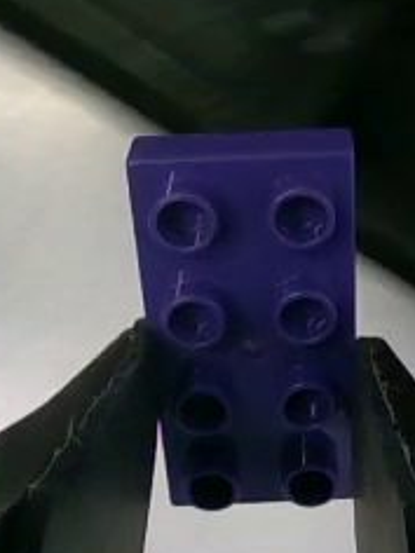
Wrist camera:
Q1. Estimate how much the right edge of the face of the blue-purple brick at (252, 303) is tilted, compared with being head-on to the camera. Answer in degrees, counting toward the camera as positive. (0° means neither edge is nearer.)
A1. 4

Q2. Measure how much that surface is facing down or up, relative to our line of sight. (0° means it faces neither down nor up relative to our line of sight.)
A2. down by 27°

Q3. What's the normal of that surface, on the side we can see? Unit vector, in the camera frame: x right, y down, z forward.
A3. [-0.10, 0.43, -0.90]

